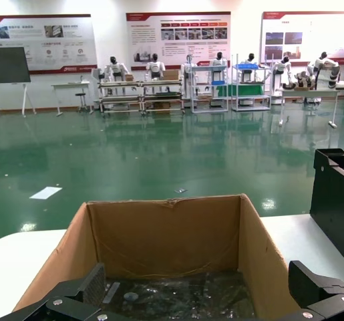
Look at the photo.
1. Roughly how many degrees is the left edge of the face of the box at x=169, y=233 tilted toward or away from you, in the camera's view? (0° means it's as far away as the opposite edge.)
2 degrees away from me
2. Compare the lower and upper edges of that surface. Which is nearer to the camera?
the upper edge
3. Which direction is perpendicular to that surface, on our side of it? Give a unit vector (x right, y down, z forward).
x=-0.02, y=0.32, z=-0.95
